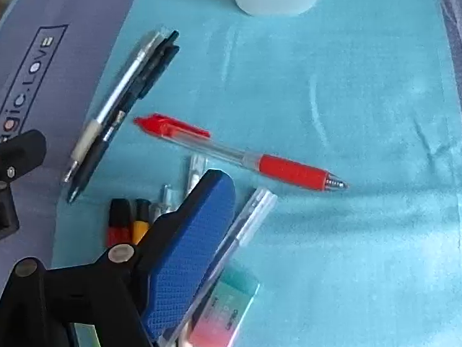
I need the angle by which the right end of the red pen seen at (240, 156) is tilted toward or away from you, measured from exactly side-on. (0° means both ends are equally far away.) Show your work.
Ends: right (347, 189); left (135, 116)
Axis, left to right (right, down, forward): (0.86, 0.30, -0.41)
Result: Toward by 26 deg
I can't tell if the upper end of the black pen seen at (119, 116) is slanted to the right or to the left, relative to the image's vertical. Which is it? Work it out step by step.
Ends: upper (179, 34); lower (67, 202)
Result: Right
